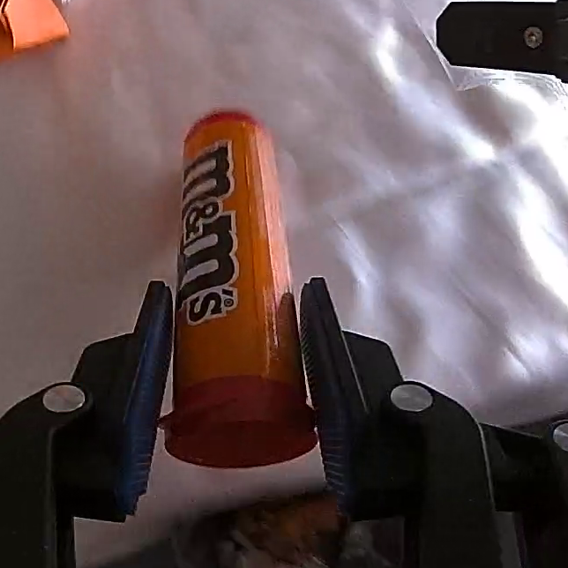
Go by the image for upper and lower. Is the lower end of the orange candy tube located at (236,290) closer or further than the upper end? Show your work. Ends: lower (247,467); upper (226,111)
Axis, upper to lower (right, down, forward): x=0.11, y=0.79, z=-0.61
Result: Closer
